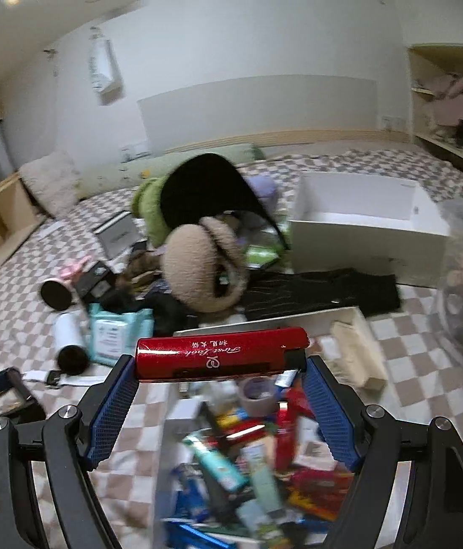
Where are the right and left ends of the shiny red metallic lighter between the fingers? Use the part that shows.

(309, 346) and (135, 362)

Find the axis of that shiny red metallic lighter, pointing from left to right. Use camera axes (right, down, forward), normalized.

[0.99, -0.08, 0.09]

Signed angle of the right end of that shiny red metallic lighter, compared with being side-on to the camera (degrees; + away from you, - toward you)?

2

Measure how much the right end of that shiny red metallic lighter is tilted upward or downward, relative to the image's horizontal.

up by 5 degrees

